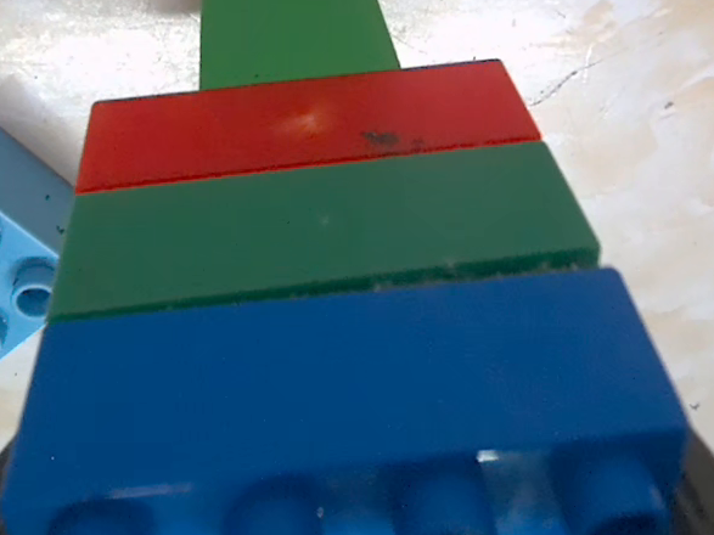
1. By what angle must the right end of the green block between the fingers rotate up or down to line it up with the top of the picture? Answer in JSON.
{"turn": "down", "degrees": 8}
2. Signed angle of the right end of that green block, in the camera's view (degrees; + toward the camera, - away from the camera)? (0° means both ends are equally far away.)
-7
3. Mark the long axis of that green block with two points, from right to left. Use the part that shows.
[589, 195] and [49, 267]
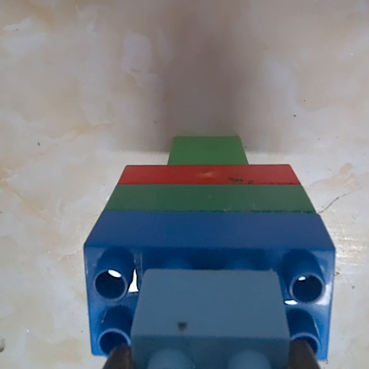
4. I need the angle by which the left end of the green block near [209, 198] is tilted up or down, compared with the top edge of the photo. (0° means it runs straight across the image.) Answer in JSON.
{"direction": "none", "degrees": 0}
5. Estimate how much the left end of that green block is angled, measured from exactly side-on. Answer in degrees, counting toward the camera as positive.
0
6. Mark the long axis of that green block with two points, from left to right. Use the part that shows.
[105, 198] and [314, 198]
